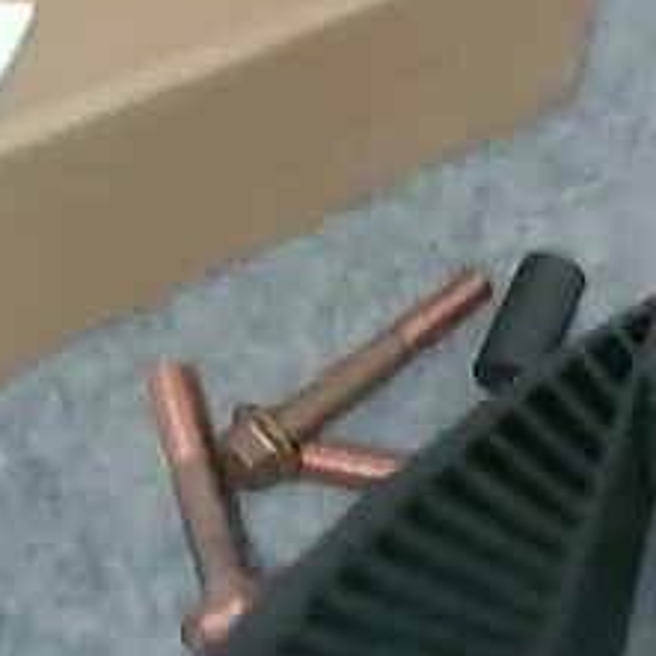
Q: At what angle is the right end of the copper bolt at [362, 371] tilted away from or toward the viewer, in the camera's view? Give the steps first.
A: Ends: right [486, 279]; left [227, 470]
Axis, left to right (right, down, forward): (0.74, -0.52, 0.43)
Result: Away from the viewer by 26 deg
